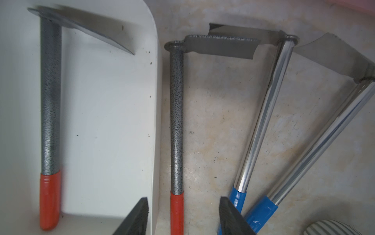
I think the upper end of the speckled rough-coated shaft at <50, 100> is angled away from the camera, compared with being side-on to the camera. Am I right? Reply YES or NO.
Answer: NO
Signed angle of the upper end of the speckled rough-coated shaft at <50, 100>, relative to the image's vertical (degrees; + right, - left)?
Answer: 0
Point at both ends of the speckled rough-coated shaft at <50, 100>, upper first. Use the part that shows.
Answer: <50, 20> and <50, 175>
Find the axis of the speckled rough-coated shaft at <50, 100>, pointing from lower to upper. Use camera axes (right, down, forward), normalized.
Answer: x=0.19, y=-0.97, z=-0.14
